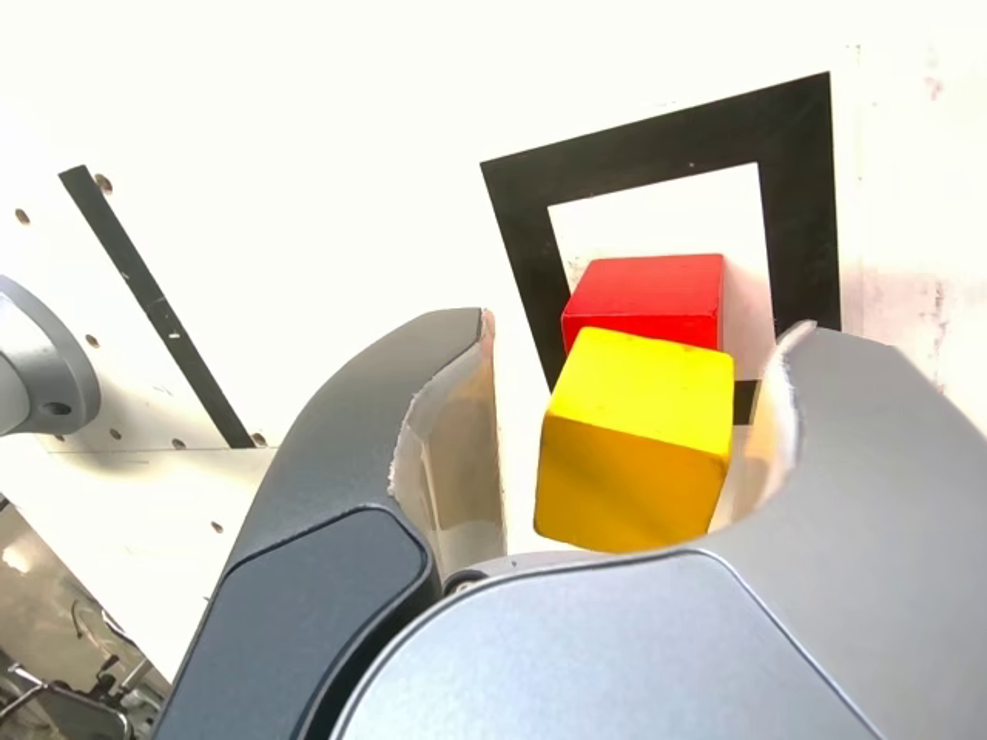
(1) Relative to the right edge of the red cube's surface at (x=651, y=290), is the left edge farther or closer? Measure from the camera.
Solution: farther
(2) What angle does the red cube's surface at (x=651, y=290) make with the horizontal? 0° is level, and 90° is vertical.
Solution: 89°
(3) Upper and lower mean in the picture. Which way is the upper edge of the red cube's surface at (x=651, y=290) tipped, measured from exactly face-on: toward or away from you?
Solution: away
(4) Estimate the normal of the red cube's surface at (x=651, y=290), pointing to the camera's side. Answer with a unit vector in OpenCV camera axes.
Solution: (-0.20, -0.84, -0.50)
